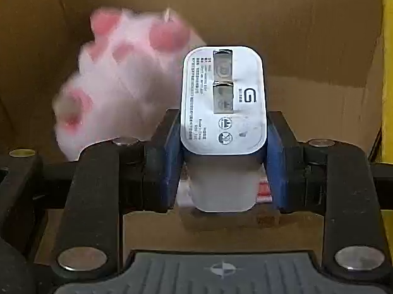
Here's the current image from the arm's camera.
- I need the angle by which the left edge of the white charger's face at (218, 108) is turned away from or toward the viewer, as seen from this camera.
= 5° away
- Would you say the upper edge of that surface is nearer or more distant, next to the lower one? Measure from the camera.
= More distant
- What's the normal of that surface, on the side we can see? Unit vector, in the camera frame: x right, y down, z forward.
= x=-0.12, y=-0.32, z=-0.94
